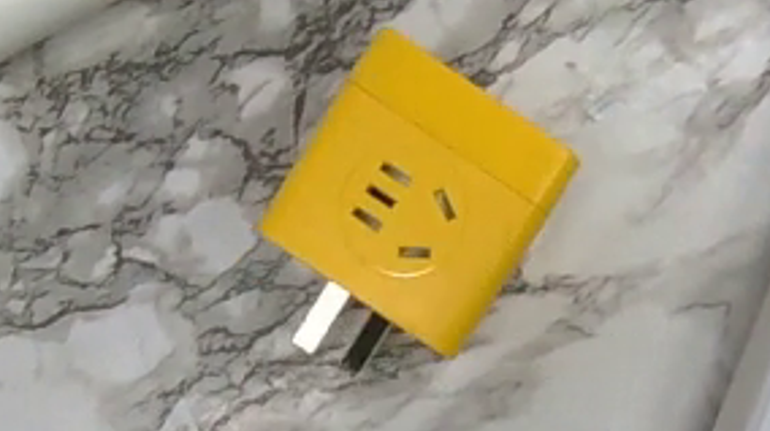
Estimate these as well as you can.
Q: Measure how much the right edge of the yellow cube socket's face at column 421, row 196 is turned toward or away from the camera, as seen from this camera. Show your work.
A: Normal (right, down, forward): [-0.09, -0.11, -0.99]
Result: toward the camera by 3°
